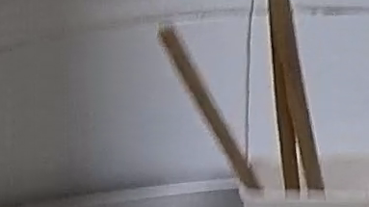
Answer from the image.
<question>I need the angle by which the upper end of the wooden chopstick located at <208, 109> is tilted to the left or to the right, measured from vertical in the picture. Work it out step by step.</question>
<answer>Ends: upper <162, 25>; lower <256, 193>
Result: left by 29 degrees</answer>
